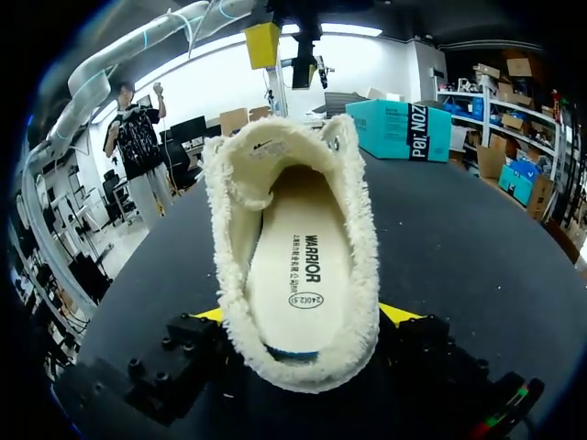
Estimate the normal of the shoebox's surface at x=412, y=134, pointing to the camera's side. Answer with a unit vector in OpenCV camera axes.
(-0.04, 0.54, -0.84)
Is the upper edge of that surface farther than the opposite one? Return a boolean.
False
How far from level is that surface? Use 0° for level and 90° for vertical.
89 degrees.
